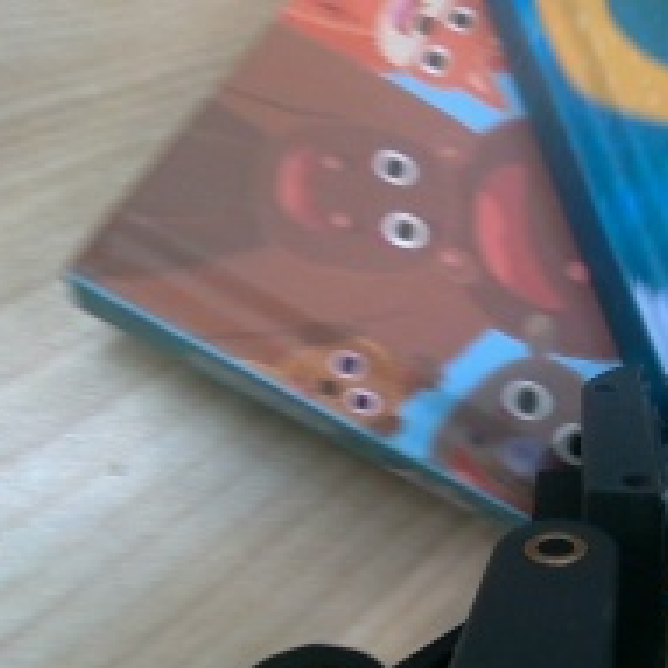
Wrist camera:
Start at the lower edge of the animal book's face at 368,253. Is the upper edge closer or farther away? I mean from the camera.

farther away

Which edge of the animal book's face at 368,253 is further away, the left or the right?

the right edge

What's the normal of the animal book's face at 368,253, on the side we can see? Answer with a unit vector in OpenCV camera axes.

x=0.09, y=-0.34, z=-0.94

